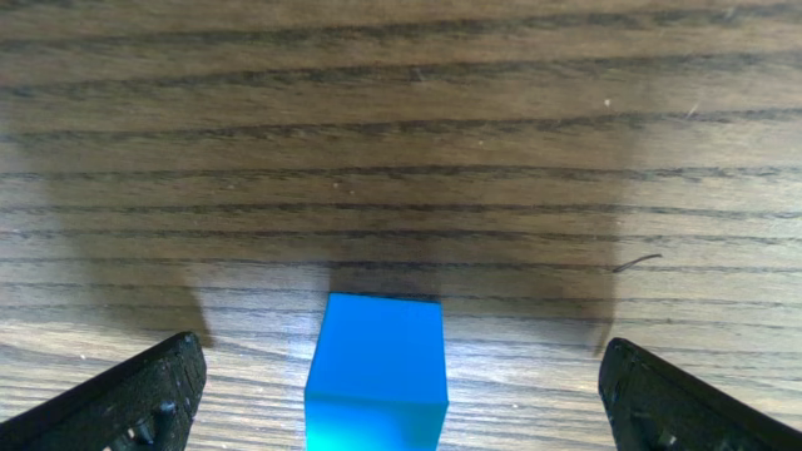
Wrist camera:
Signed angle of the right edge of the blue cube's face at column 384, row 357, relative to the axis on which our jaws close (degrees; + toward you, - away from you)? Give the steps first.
Normal (right, down, forward): (0.11, -0.82, -0.56)
Line between the fingertips: (1.00, 0.02, 0.00)
Result: -5
